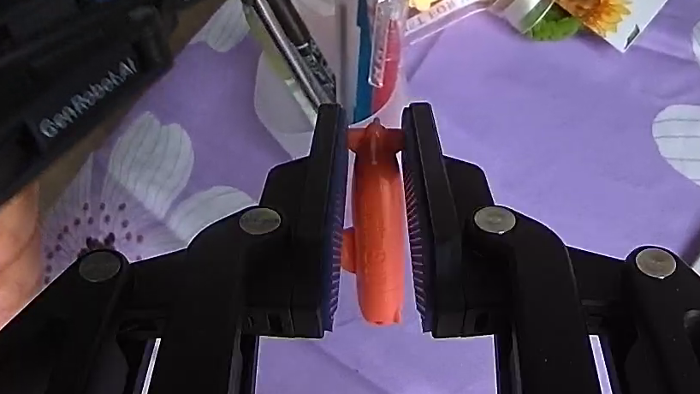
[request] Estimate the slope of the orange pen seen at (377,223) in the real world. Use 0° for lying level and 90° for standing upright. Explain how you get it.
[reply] Ends: lower (384,324); upper (370,121)
Axis, upper to lower (right, down, forward): (0.06, 0.97, 0.23)
Up: (-0.28, -0.38, -0.88)
Result: 36 degrees
